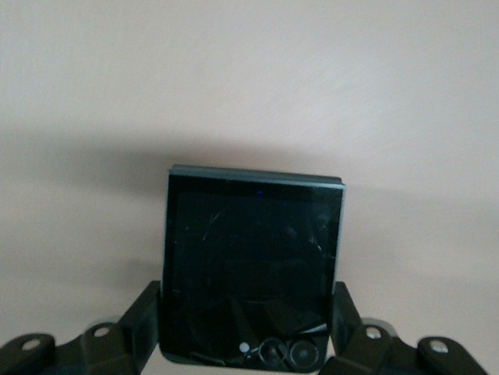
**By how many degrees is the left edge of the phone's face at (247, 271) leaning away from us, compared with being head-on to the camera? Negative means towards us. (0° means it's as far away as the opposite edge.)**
4

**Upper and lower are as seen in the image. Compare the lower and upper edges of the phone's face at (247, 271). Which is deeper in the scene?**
lower

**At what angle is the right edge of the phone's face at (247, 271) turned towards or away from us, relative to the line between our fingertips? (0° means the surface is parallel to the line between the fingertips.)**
0°

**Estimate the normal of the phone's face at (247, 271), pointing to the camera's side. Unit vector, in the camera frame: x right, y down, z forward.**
(-0.06, 0.09, -0.99)

